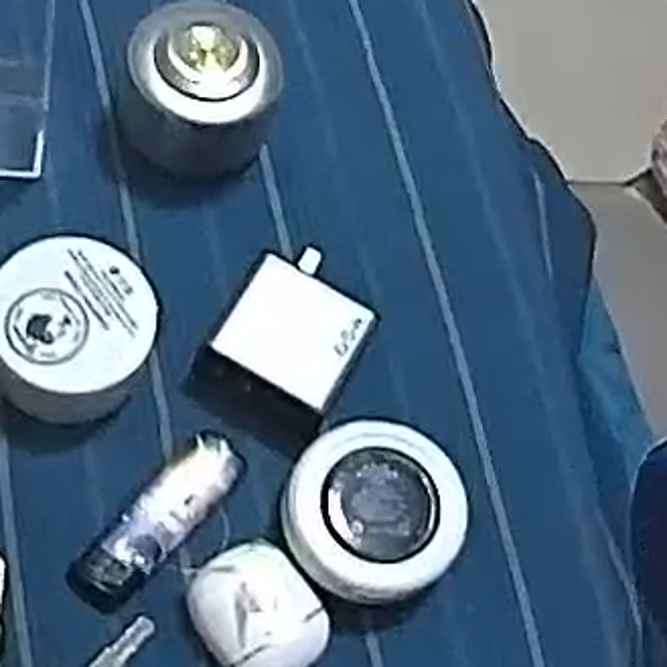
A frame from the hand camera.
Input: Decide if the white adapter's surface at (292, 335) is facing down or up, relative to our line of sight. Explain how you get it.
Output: Normal (right, down, forward): [0.24, -0.40, -0.88]
Result: Up.
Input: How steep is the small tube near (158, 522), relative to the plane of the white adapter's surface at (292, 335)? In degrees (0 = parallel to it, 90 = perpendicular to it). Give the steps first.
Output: Ends: lower (87, 600); upper (229, 444)
Axis, upper to lower (right, down, forward): [-0.57, 0.69, -0.45]
Other normal: [0.24, -0.40, -0.88]
Result: 1 degree.
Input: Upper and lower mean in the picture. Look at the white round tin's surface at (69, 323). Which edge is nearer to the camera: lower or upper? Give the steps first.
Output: Normal (right, down, forward): [0.23, -0.39, -0.89]
Result: The lower edge.
